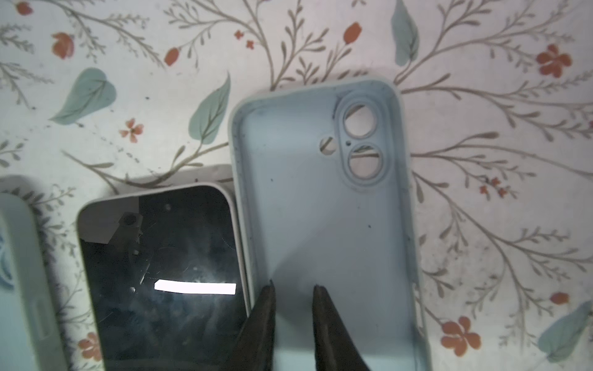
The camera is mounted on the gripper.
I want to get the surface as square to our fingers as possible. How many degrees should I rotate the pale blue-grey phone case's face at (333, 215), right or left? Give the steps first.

Normal (right, down, forward): x=-0.01, y=0.07, z=-1.00
Fingers: x=-0.02, y=-0.47, z=0.88
Result: Turn it right by 2 degrees

